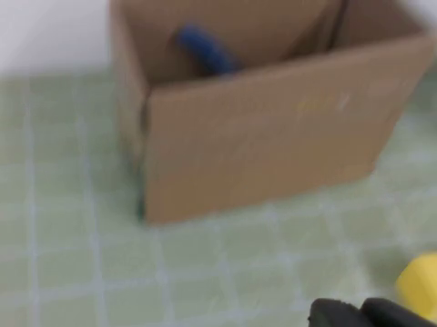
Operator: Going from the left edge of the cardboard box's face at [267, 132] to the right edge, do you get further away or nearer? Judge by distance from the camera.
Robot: Further away.
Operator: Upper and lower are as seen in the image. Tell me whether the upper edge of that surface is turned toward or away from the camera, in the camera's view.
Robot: Toward the camera.
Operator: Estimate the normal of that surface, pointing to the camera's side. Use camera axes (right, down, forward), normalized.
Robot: x=0.33, y=0.73, z=-0.60
